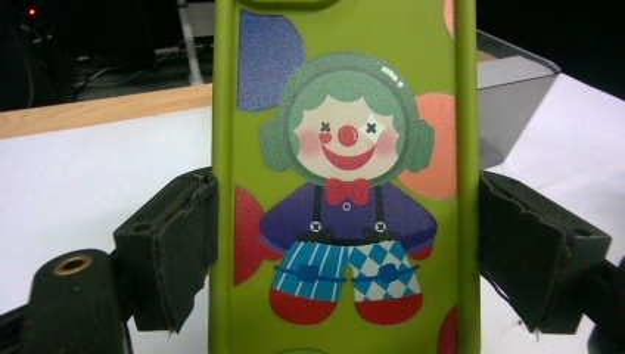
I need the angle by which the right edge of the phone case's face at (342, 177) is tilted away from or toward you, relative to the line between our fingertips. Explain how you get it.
Normal (right, down, forward): x=-0.03, y=-0.08, z=-1.00
Line between the fingertips: x=1.00, y=0.00, z=0.00
Result: toward me by 2°
